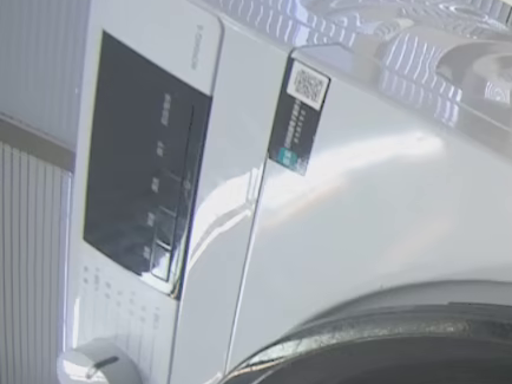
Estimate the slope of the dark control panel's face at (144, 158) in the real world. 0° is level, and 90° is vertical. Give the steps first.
Normal (right, down, forward): x=-0.68, y=0.23, z=-0.69
Up: x=-0.81, y=-0.39, z=0.43
Result: 80°.

